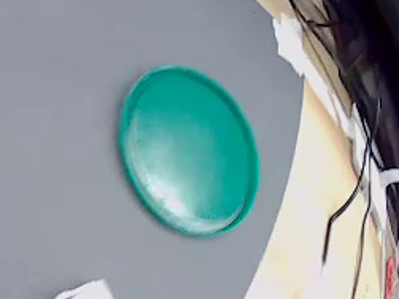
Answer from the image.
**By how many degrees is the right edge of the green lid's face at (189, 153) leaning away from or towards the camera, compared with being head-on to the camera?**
Away from the camera by 29°.

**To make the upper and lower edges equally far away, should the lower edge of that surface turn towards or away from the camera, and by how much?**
Turn it away from the camera by 19°.

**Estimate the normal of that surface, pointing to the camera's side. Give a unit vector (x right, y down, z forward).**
[0.48, -0.30, -0.82]

